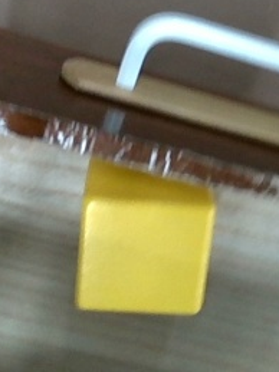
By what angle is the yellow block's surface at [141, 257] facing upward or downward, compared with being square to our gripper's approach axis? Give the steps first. Normal (right, down, forward): (0.00, 0.52, -0.86)
Fingers: (0.05, -0.38, 0.92)
Result: 9° downward.
